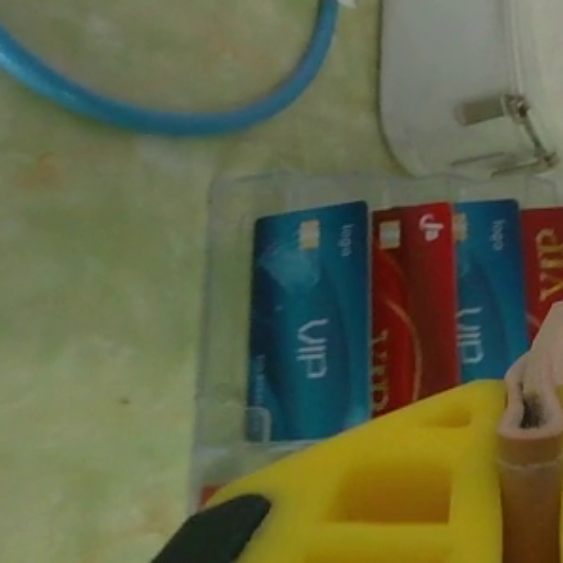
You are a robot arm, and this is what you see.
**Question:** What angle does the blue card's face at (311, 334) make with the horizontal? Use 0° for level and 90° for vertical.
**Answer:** 79°.

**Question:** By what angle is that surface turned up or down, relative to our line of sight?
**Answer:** Up by 5°.

